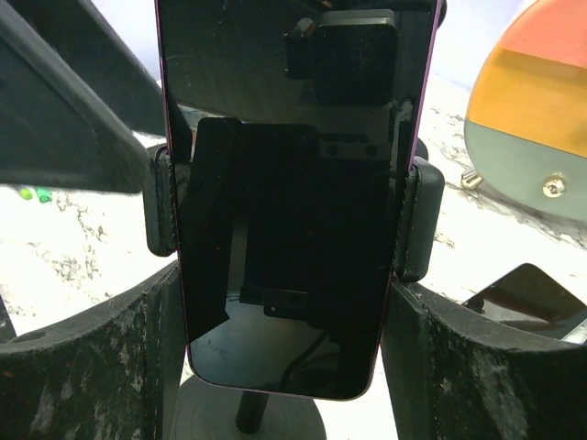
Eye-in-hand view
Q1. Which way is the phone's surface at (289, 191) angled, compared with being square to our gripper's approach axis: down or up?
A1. up

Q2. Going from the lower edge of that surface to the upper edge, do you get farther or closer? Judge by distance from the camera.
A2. closer

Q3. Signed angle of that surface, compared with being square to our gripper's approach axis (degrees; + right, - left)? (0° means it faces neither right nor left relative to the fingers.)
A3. -5

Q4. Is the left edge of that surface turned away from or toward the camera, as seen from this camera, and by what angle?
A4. 6° away

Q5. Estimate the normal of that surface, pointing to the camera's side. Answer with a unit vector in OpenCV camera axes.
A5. x=-0.08, y=0.37, z=-0.93

